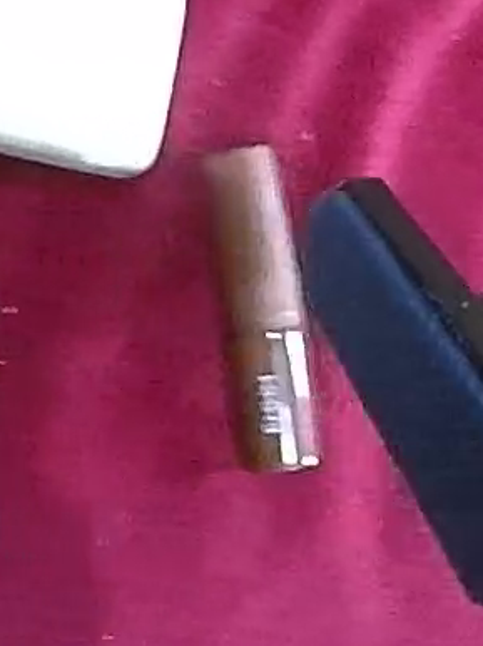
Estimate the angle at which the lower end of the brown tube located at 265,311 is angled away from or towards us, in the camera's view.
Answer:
6 deg away from us.
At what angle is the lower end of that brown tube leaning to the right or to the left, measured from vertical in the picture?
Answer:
6 deg to the right.
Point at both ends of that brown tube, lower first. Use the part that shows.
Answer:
280,473 and 243,148
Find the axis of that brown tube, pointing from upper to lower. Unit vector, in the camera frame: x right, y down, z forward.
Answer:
(0.14, 0.98, 0.11)
